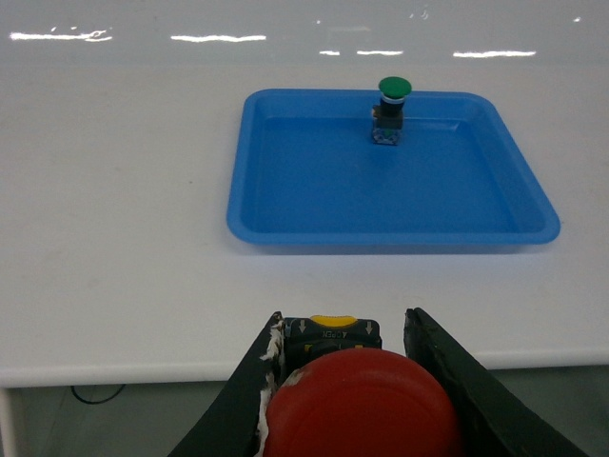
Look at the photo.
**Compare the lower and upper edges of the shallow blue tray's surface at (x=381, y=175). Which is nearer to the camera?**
lower

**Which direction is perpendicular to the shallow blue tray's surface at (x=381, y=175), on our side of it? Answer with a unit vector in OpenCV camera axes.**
(0.01, -0.64, -0.77)

